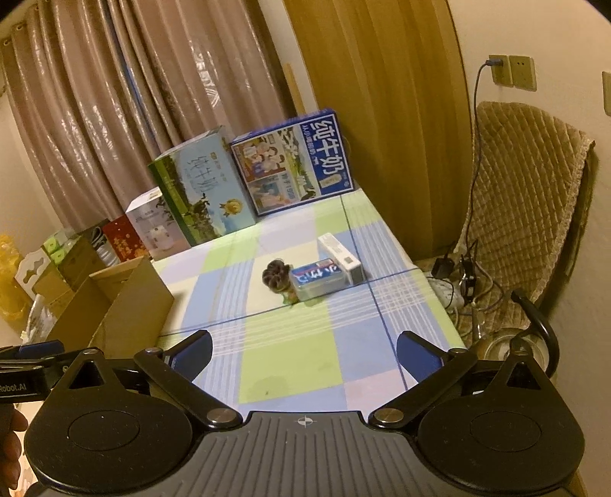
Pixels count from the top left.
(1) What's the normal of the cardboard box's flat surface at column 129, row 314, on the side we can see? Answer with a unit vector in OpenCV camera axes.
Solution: (0.97, -0.21, -0.13)
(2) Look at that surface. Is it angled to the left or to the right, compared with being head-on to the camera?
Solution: to the right
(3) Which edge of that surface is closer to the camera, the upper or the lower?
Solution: the lower edge
